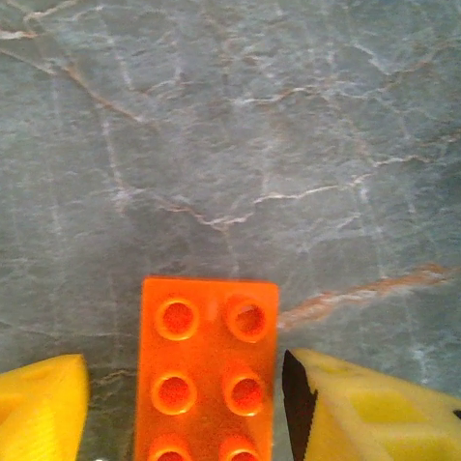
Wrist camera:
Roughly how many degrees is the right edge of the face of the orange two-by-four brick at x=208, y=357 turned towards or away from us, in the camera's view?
6 degrees away
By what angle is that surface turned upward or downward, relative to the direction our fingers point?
26 degrees up
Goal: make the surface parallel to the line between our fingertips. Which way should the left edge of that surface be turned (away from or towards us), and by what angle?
turn it 3 degrees away from us
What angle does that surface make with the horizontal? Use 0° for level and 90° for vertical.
3 degrees
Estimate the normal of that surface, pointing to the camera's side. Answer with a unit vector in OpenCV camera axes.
x=0.15, y=0.00, z=-0.99
